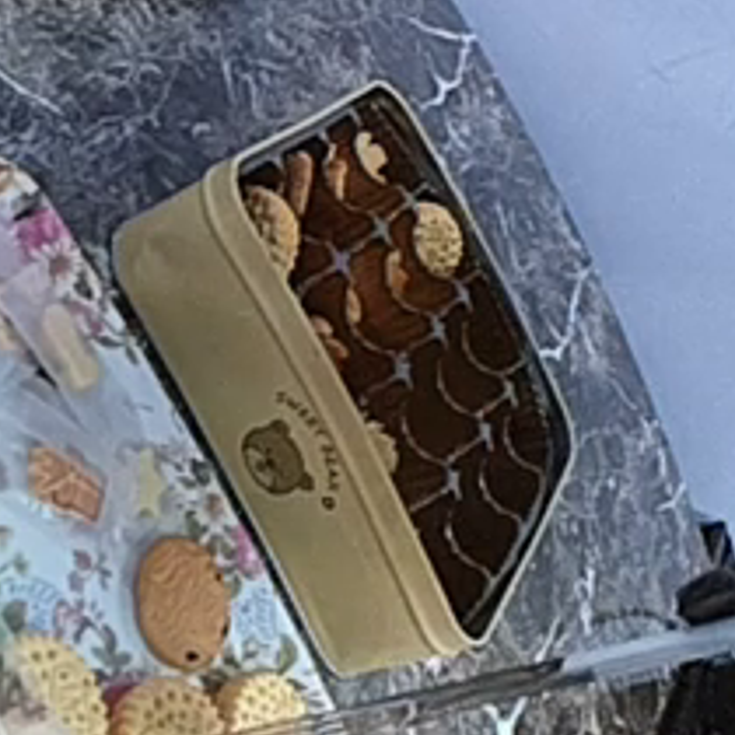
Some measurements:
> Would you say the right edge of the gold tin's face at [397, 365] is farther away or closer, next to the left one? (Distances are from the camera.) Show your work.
Normal (right, down, forward): x=0.80, y=-0.35, z=-0.49
Result: Farther away
